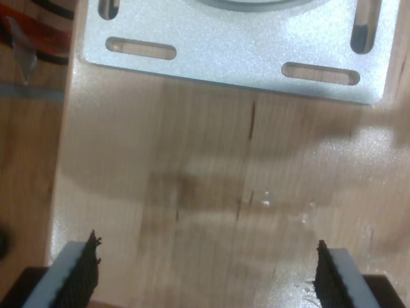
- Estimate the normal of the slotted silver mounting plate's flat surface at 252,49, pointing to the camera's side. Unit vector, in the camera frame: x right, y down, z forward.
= [-0.11, 0.12, -0.99]
